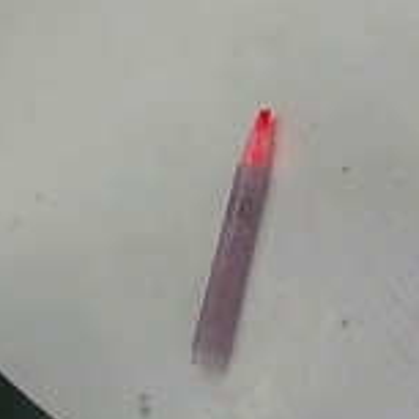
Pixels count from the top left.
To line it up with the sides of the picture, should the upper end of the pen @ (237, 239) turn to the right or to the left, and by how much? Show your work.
Ends: upper (268, 110); lower (205, 369)
Result: Turn it to the left by 14°.
